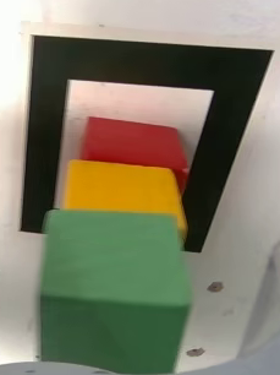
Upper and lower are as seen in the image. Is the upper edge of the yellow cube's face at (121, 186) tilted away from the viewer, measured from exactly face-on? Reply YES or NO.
YES

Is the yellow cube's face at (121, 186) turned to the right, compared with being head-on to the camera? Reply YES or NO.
YES

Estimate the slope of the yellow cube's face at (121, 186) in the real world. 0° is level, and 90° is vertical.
89 degrees.

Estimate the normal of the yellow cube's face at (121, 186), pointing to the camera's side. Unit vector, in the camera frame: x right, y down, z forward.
[0.14, -0.83, -0.54]

